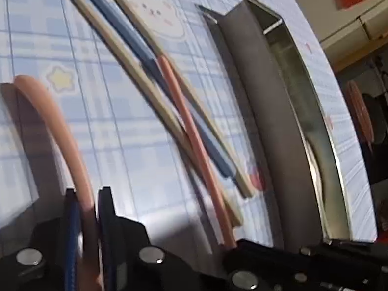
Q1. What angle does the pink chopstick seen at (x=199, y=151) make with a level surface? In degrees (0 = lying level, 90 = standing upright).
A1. 1 deg

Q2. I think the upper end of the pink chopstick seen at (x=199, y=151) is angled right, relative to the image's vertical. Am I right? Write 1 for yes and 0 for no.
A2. 0

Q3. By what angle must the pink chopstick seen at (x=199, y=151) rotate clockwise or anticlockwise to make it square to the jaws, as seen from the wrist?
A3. turn it 22 deg clockwise

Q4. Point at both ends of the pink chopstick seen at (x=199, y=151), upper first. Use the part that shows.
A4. (x=159, y=55) and (x=232, y=248)

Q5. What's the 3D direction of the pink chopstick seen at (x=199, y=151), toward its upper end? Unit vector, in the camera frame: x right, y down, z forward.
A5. x=-0.37, y=-0.93, z=0.02

